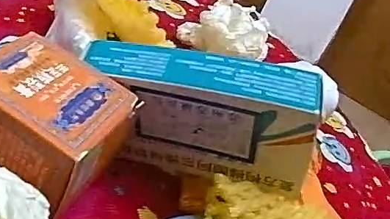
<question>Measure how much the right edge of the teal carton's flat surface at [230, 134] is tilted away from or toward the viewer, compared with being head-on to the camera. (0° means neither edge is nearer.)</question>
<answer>Toward by 13 deg</answer>
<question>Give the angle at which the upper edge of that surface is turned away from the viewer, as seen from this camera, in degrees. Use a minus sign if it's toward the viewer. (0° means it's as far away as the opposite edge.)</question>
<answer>-44</answer>
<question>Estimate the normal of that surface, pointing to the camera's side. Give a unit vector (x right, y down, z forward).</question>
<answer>(-0.21, 0.65, -0.73)</answer>
